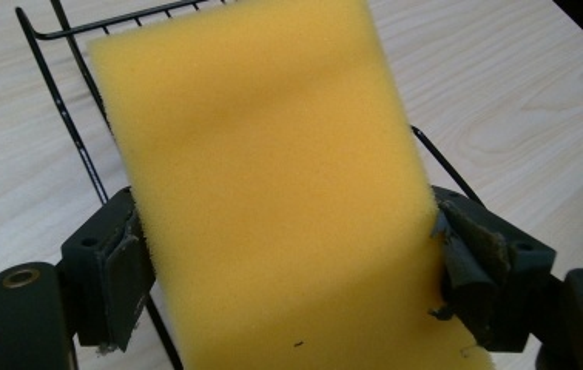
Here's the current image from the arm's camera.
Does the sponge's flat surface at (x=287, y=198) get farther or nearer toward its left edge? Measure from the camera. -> nearer
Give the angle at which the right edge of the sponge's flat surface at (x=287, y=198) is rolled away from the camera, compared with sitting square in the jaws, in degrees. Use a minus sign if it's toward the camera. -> 5
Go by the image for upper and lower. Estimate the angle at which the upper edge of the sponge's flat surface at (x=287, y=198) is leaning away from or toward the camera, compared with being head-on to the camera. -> away by 3°
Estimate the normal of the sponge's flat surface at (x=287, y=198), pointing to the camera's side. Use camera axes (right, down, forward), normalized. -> x=0.19, y=-0.08, z=-0.98
